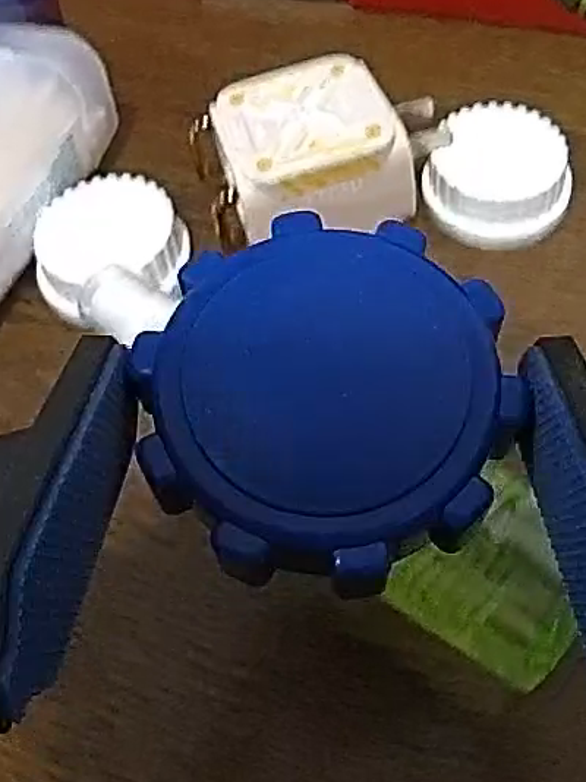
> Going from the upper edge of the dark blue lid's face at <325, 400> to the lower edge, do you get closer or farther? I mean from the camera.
closer
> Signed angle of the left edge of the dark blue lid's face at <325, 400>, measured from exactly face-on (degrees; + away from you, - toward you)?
-2
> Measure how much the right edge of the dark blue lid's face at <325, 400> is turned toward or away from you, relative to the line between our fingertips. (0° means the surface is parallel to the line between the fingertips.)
2° away
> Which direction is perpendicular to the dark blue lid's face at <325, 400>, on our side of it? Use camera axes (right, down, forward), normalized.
x=0.00, y=-0.34, z=-0.94
